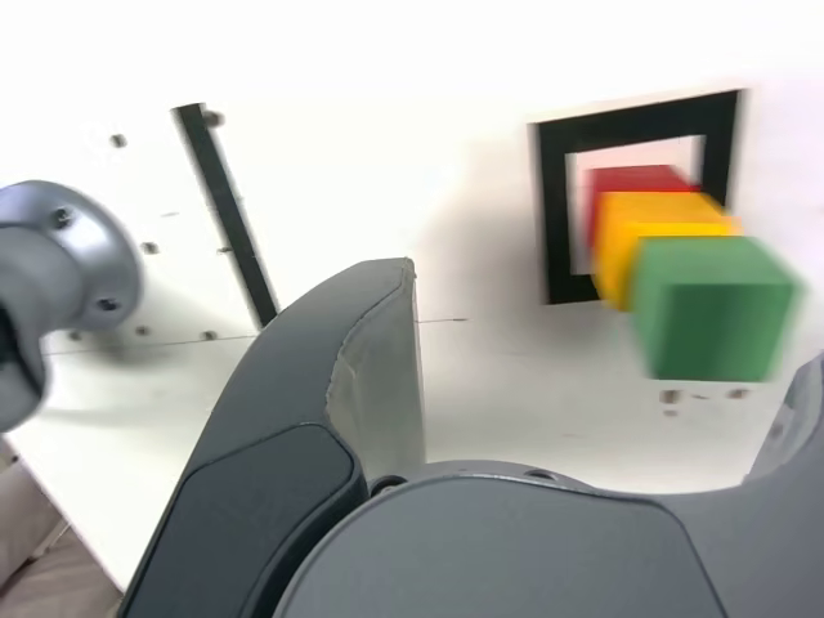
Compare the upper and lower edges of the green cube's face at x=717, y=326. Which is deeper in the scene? lower
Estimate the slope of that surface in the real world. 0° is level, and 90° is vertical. 3 degrees
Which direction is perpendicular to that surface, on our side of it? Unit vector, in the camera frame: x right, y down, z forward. (-0.17, 0.48, -0.86)
